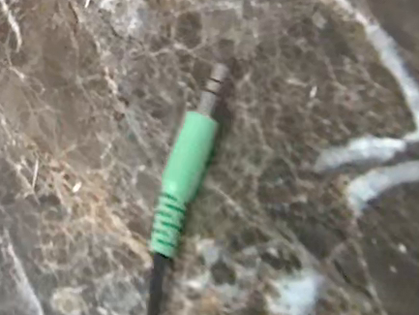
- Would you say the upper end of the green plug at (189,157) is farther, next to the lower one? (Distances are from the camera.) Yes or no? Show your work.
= Ends: upper (221,63); lower (156,254)
Axis, lower to upper (right, down, forward): (0.33, -0.90, 0.29)
Result: Yes
